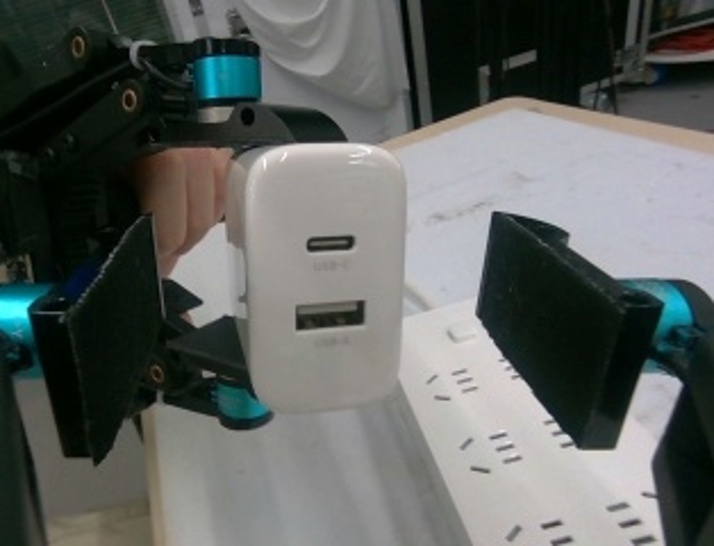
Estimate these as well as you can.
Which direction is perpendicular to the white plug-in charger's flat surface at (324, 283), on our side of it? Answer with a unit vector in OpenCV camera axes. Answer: [0.23, 0.31, -0.92]
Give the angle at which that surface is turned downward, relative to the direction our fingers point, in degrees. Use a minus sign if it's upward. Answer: 1
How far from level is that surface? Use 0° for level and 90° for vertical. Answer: 78 degrees
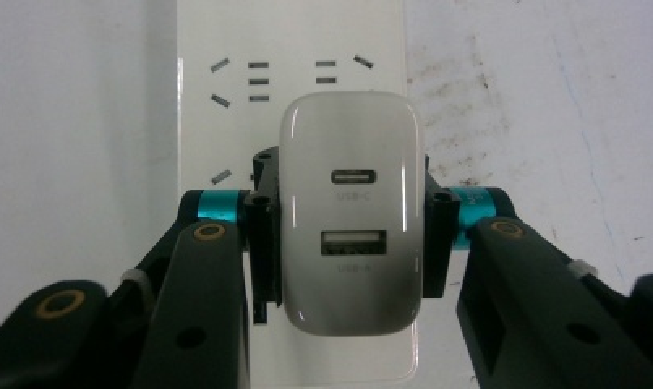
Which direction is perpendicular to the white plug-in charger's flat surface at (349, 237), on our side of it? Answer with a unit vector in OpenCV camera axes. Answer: [0.02, 0.04, -1.00]
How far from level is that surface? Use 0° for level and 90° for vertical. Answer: 6 degrees
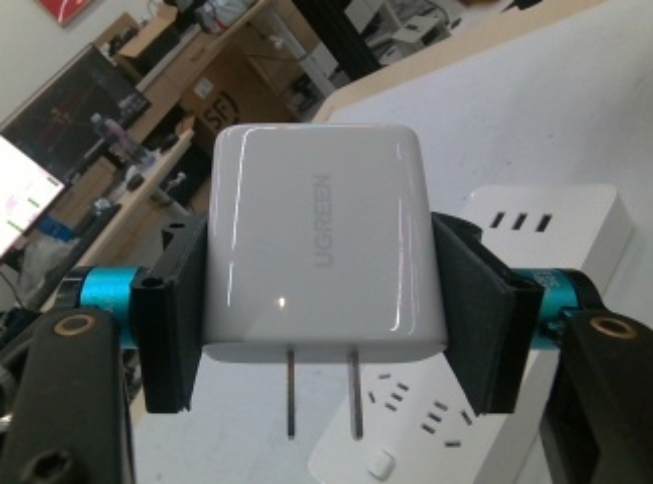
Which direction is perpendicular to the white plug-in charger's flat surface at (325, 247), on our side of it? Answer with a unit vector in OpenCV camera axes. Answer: [0.09, -0.44, -0.89]
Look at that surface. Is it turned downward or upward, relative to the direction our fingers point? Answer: Upward
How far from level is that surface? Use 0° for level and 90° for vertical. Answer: 48 degrees
